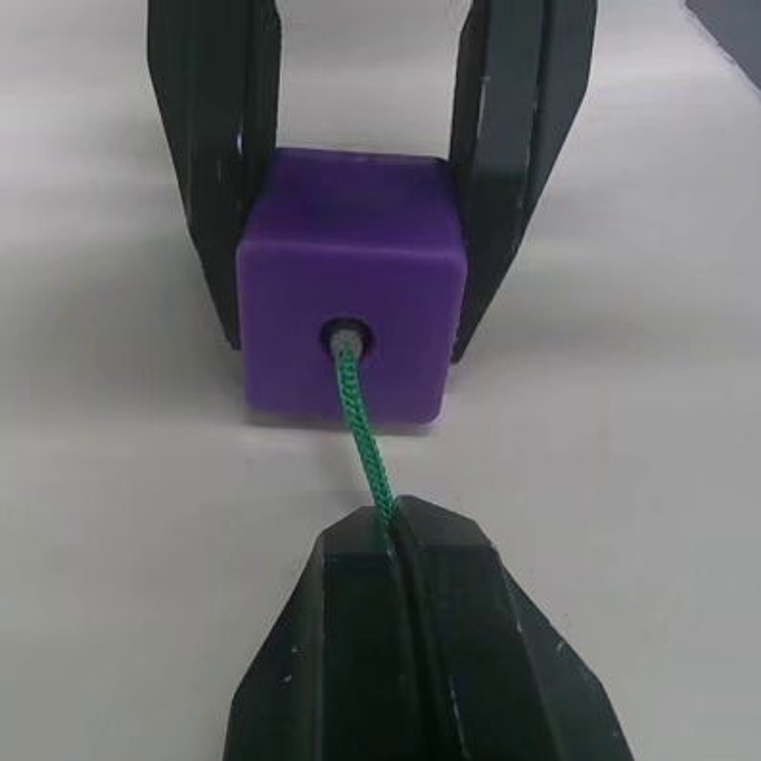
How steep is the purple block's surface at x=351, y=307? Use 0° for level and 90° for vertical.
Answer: 79 deg
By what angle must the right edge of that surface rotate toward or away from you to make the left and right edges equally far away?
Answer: turn it 2 deg away from me
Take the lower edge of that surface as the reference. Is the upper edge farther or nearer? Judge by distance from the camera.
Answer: nearer
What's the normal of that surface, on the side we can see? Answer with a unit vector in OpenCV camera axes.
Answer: x=0.00, y=0.59, z=-0.81
